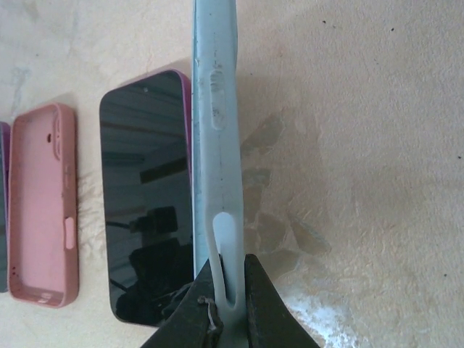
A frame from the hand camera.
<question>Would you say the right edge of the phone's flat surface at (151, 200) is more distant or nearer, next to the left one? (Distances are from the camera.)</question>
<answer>nearer</answer>
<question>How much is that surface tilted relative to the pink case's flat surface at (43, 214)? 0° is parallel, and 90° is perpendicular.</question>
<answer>2°</answer>
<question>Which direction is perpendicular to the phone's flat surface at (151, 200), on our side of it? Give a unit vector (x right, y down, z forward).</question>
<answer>[-0.45, -0.02, -0.89]</answer>
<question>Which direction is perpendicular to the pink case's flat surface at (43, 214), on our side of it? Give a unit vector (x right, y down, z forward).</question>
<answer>[-0.42, -0.04, -0.90]</answer>
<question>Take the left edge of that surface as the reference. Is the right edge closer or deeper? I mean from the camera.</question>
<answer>closer</answer>
